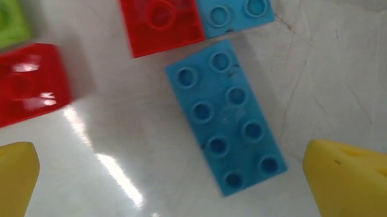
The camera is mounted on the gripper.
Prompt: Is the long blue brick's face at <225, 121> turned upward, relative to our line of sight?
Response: no

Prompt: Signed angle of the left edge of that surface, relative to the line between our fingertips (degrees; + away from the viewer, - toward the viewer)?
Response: 2

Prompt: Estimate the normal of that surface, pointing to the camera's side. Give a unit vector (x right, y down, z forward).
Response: (0.06, 0.16, -0.98)

